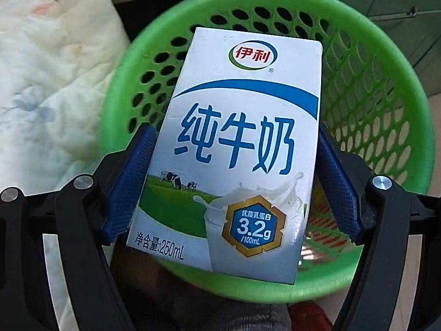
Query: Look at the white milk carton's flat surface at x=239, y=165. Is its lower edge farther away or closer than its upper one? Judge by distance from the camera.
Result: closer
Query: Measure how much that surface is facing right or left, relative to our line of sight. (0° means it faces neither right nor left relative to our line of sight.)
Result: 5° left
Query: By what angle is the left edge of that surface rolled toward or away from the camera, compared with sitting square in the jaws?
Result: 7° away
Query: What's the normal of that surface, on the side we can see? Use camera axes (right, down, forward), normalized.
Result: (-0.14, -0.22, -0.97)
